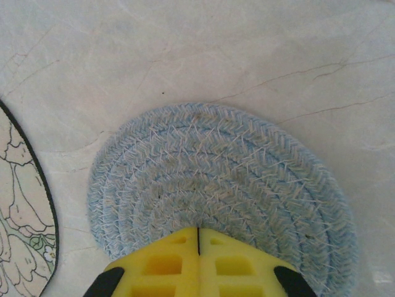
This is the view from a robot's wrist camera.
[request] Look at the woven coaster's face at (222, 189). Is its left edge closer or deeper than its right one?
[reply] deeper
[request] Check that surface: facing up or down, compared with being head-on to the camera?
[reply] down
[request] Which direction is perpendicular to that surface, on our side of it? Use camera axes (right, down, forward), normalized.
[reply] x=-0.37, y=0.24, z=-0.90
